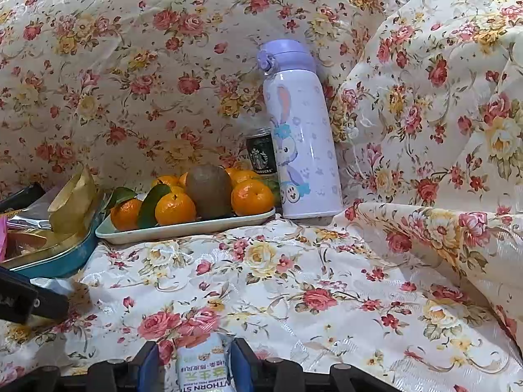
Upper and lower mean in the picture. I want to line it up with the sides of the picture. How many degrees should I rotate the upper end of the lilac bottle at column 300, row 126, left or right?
Turn it 8° right.
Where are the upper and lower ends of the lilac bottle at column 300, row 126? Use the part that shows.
column 284, row 38 and column 310, row 217
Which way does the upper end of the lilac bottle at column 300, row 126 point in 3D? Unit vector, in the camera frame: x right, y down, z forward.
(-0.08, -1.00, 0.03)
